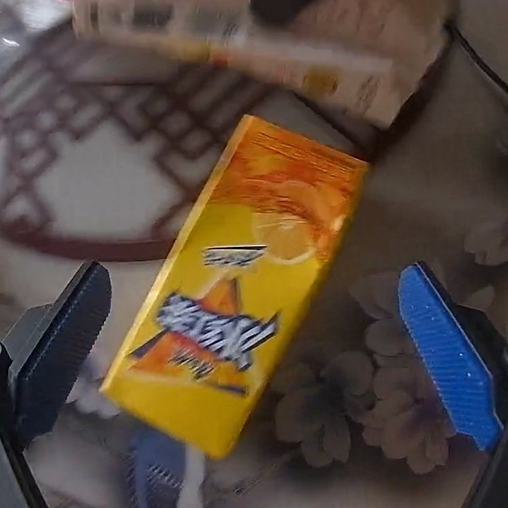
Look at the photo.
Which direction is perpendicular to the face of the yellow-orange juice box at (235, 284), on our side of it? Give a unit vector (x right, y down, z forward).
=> (-0.03, -0.16, -0.99)
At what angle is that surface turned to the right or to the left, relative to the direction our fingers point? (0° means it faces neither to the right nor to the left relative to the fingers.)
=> 3° left
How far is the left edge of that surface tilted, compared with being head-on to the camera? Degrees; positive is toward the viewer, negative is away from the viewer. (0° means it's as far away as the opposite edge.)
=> -4
